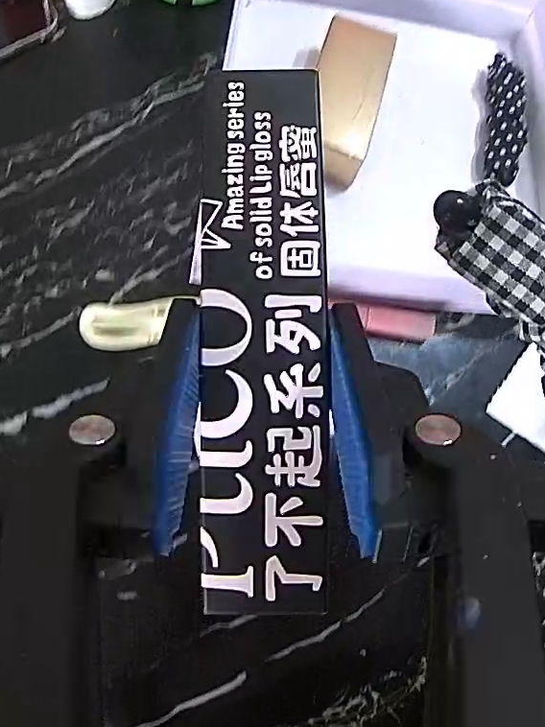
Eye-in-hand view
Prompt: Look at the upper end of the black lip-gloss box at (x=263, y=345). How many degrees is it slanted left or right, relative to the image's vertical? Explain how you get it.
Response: Ends: upper (x=263, y=70); lower (x=262, y=615)
Result: 0°.

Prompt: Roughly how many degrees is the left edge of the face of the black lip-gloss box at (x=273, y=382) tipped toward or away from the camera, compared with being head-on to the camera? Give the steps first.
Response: Normal (right, down, forward): [0.05, 0.02, -1.00]
Result: 3° toward.

